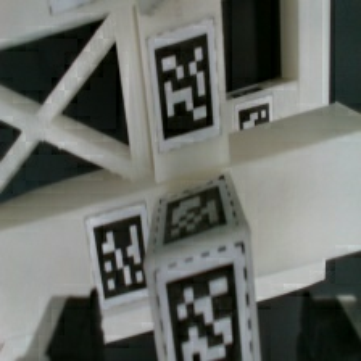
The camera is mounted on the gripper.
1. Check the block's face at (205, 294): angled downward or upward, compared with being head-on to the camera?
Downward
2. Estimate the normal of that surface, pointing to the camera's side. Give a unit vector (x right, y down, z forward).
[0.00, 0.30, -0.96]
